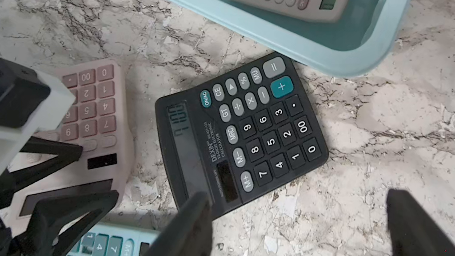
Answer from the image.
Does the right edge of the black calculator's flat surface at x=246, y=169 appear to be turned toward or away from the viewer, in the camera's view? Toward the viewer
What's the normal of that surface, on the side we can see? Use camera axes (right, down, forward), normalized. (-0.27, -0.09, -0.96)
